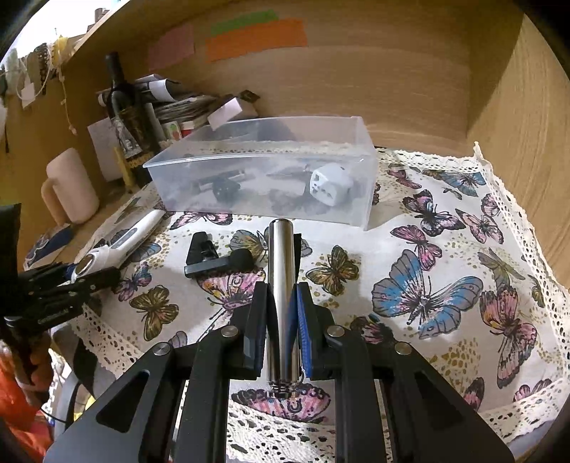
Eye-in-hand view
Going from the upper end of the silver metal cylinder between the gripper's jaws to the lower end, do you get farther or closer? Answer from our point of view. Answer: closer
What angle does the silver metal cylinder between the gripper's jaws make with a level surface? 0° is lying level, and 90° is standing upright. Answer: 11°
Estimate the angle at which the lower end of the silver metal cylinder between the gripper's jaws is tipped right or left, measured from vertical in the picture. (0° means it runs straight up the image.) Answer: 0°
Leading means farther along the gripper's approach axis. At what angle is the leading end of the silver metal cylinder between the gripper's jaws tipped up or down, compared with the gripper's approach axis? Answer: 40° up
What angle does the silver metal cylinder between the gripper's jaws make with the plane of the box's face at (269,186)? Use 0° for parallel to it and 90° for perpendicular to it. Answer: 74°
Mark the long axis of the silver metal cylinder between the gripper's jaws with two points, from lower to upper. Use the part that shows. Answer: (282,397) and (282,218)
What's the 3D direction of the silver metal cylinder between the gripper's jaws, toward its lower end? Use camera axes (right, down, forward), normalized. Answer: x=0.01, y=0.80, z=-0.60
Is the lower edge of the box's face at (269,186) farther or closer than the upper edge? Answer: farther
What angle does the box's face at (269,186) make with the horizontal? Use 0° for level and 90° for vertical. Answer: 88°
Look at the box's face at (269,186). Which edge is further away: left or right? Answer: left
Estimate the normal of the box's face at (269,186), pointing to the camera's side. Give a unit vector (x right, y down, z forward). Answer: x=-0.22, y=0.69, z=-0.69
